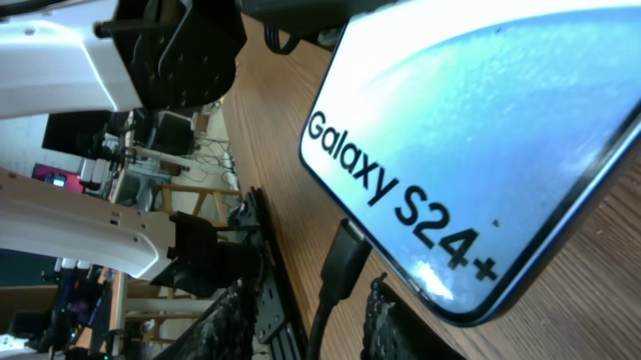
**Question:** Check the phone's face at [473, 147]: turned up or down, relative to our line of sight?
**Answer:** up

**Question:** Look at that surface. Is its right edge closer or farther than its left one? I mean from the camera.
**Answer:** closer

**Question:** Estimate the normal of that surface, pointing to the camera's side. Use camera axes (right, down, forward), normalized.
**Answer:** (-0.79, -0.11, -0.60)

